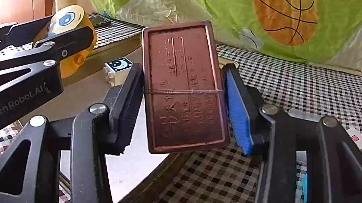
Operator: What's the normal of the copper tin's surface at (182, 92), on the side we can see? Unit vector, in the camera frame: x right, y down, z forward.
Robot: [-0.06, -0.12, -0.99]
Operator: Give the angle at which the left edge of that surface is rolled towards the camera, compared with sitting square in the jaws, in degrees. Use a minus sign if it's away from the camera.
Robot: -3
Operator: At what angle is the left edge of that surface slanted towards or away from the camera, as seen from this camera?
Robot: away from the camera by 3 degrees
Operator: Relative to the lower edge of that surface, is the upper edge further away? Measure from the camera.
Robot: yes
